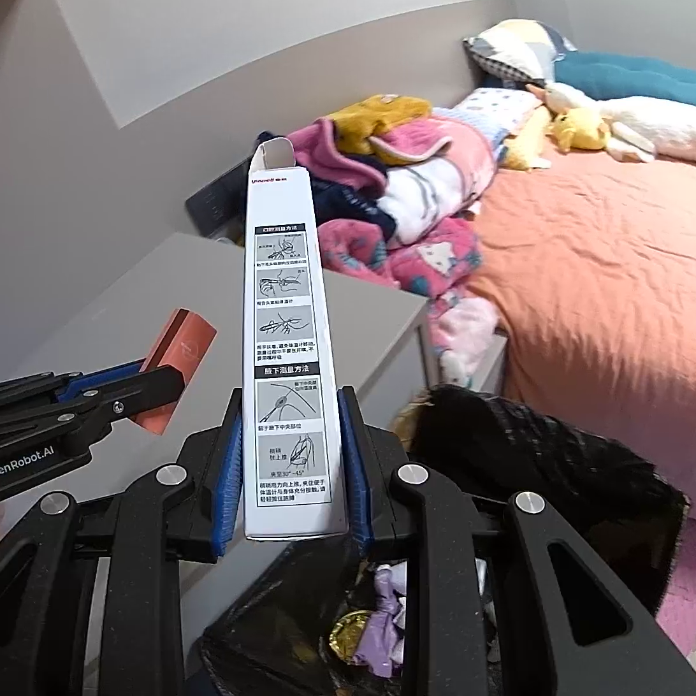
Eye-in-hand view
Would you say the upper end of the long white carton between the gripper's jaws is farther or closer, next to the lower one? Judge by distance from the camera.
farther

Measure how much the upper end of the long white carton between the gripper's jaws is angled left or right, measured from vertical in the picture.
left by 3°

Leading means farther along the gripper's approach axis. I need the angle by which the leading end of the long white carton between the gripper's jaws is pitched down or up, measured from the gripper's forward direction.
up by 40°

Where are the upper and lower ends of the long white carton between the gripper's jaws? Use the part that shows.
(278,138) and (298,539)

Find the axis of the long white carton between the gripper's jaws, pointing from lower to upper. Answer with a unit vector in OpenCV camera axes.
x=-0.12, y=-0.87, z=0.48

